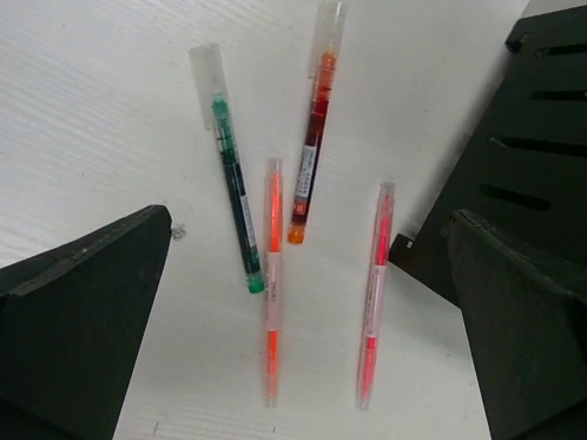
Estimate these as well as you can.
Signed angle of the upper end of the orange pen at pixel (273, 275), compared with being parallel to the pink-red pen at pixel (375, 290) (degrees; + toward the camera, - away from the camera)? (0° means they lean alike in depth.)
1

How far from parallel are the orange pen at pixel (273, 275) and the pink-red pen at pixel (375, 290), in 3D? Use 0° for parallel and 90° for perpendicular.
4°

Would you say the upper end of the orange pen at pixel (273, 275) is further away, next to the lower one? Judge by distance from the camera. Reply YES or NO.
NO

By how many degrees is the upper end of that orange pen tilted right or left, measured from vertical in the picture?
1° right

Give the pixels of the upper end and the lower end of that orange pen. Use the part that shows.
(275, 158) and (271, 406)

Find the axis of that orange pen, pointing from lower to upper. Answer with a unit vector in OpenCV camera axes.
(0.02, -0.97, -0.24)

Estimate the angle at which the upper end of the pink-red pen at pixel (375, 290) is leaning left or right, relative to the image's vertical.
7° right

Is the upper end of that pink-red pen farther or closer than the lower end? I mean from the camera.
Closer

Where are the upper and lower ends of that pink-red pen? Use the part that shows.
(388, 182) and (361, 409)

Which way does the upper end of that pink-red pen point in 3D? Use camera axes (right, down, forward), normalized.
(0.09, -0.97, -0.22)

